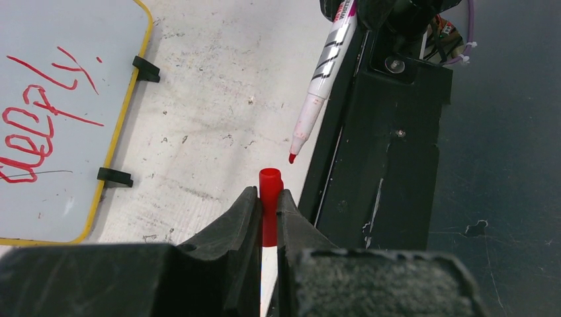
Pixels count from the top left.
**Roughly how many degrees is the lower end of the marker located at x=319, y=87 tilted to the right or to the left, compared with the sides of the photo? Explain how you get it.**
Ends: lower x=289, y=162; upper x=355, y=0
Result: 22 degrees left

